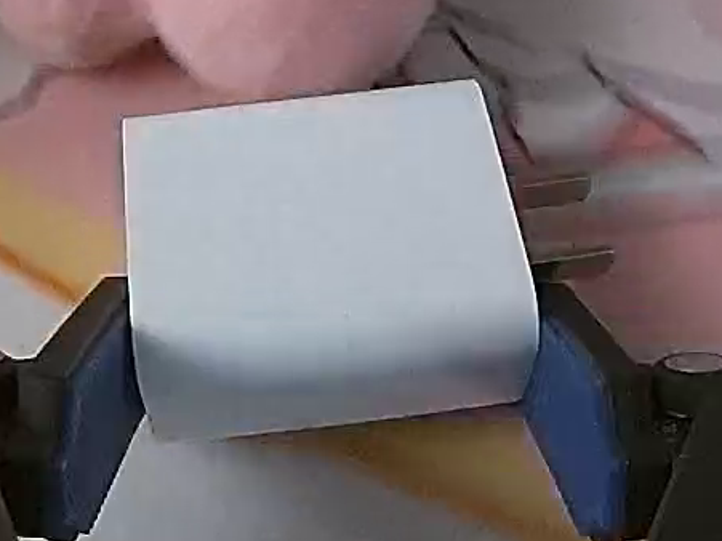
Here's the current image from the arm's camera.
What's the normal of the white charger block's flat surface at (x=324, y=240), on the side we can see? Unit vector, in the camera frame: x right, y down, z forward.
(0.00, -0.46, -0.89)

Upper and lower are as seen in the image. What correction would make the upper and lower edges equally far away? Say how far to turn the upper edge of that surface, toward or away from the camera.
turn it 29 degrees toward the camera

